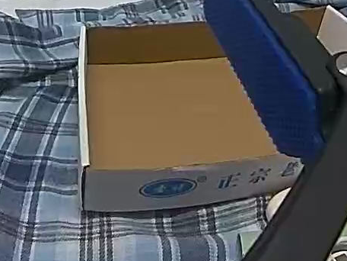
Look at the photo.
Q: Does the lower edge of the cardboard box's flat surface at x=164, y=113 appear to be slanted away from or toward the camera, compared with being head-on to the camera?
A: toward
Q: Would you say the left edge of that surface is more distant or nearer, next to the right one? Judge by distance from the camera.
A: nearer
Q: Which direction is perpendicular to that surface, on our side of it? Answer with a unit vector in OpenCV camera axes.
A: [0.12, -0.76, -0.64]
